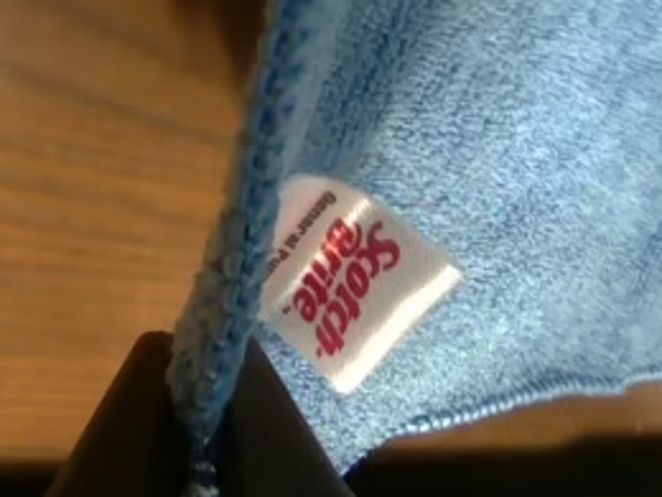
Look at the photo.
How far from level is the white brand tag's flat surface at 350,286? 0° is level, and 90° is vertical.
20 deg.
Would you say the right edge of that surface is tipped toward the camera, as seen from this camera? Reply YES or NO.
NO
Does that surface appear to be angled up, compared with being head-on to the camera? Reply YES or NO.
NO
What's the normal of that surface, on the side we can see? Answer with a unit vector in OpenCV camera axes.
x=0.55, y=0.53, z=-0.65
